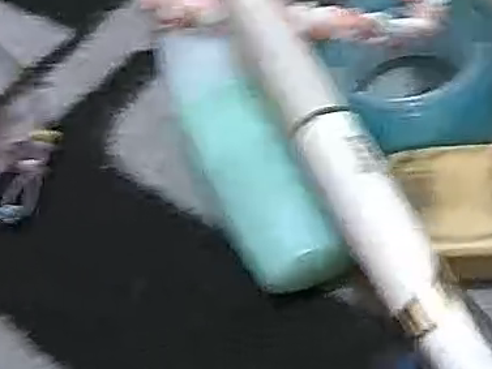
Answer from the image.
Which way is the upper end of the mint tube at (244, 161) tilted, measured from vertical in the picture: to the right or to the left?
To the left.

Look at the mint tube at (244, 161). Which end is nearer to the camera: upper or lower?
The lower end.

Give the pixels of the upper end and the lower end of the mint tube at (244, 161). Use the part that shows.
(181, 27) and (312, 294)

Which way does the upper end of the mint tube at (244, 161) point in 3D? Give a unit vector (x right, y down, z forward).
x=-0.37, y=-0.74, z=0.56

